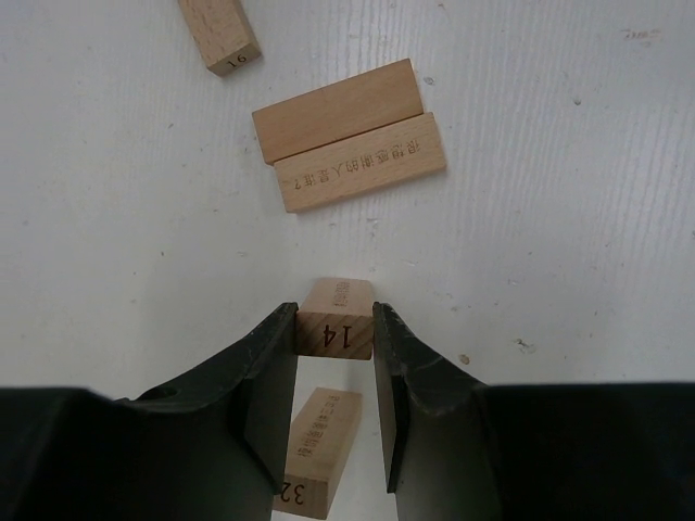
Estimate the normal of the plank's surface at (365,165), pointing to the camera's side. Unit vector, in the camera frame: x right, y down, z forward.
(-0.19, 0.11, -0.97)
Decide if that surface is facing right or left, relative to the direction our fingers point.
Left
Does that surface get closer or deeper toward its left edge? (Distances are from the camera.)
Deeper
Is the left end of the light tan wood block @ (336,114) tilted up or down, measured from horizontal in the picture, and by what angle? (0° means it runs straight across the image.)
19° down
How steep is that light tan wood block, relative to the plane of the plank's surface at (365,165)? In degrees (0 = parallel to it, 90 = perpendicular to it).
0°
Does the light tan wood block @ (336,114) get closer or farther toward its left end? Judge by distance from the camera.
Farther
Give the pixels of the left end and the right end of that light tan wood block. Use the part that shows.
(257,141) and (417,86)
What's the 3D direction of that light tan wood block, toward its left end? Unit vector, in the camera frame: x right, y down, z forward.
(-0.94, 0.25, 0.21)
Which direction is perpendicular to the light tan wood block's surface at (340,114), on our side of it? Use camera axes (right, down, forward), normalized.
(-0.19, 0.09, -0.98)
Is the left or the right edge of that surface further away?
Left
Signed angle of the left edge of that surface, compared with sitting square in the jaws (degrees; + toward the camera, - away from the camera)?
-11
